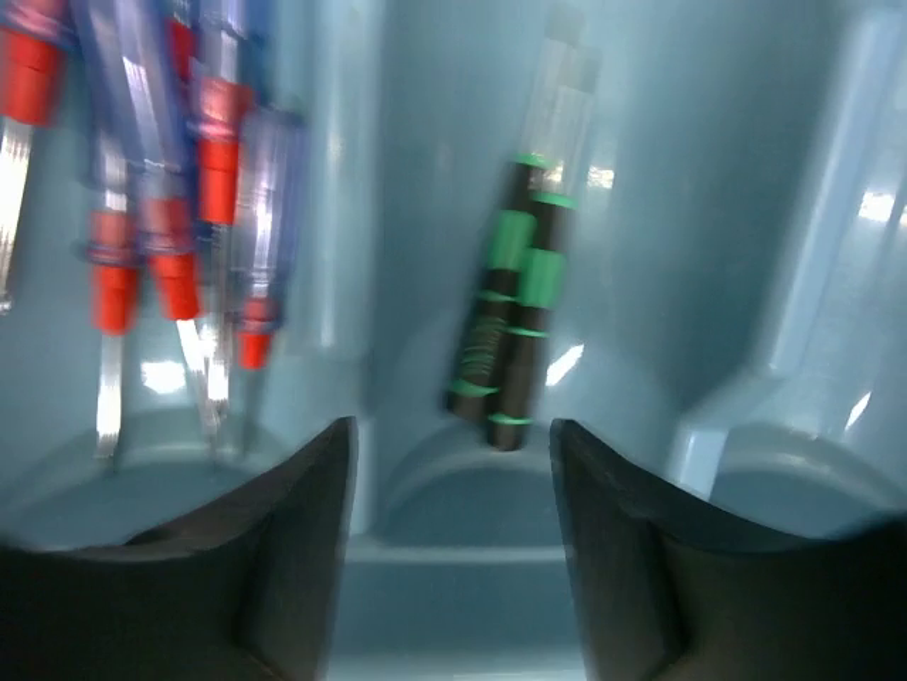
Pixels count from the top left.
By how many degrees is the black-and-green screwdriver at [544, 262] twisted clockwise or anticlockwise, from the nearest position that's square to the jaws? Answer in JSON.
{"direction": "clockwise", "degrees": 12}

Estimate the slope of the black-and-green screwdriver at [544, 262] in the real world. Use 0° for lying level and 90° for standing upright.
3 degrees.

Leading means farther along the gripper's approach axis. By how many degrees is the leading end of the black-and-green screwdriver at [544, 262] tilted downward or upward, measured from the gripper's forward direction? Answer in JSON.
{"direction": "up", "degrees": 58}

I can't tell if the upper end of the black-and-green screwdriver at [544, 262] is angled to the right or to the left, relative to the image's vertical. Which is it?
Right.

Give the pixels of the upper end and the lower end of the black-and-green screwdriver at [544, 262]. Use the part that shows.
[589, 51] and [503, 450]

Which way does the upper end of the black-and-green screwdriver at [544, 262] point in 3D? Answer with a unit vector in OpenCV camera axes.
[0.17, -0.95, -0.27]

